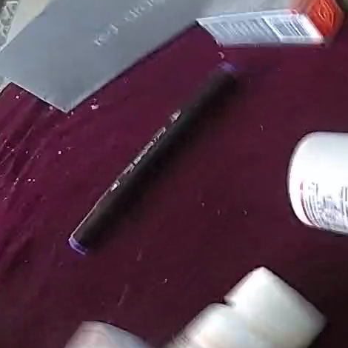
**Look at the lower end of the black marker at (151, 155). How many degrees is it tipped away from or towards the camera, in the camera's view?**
2 degrees away from the camera

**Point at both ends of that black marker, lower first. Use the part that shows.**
(71, 246) and (233, 66)

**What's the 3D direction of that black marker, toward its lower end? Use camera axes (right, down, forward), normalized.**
x=-0.67, y=0.74, z=0.03

